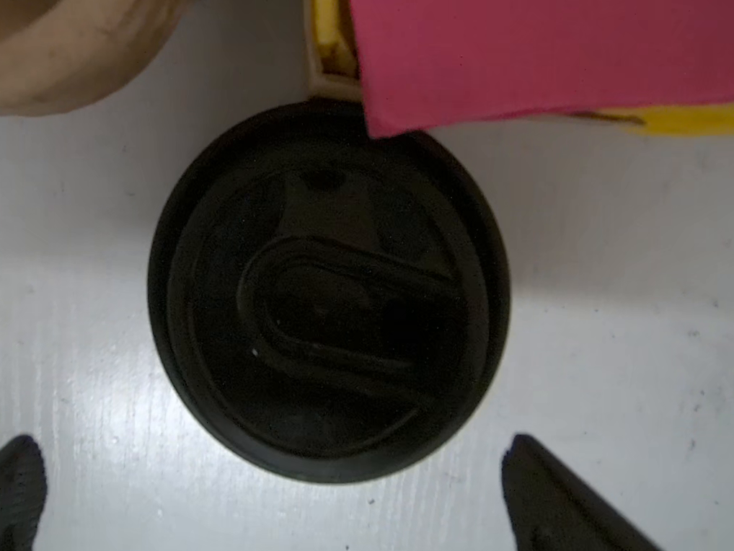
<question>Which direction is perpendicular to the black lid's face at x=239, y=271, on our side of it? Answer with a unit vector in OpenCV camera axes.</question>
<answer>(0.06, 0.22, -0.97)</answer>
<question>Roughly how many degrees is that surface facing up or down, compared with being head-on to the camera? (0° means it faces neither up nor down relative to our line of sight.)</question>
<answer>Down by 13°</answer>
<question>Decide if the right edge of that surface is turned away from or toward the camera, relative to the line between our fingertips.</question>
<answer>Toward the camera</answer>
